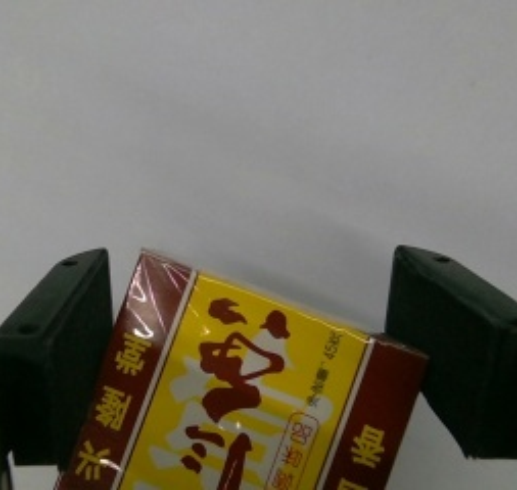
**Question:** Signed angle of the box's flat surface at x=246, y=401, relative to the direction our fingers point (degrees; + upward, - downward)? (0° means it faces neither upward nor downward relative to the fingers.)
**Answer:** 22

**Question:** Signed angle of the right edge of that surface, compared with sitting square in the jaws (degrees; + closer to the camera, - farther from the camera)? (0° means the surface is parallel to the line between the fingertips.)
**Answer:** 4

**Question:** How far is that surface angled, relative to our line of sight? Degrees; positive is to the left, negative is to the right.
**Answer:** -1

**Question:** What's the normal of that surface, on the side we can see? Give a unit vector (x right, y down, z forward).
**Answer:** (0.04, -0.07, -1.00)

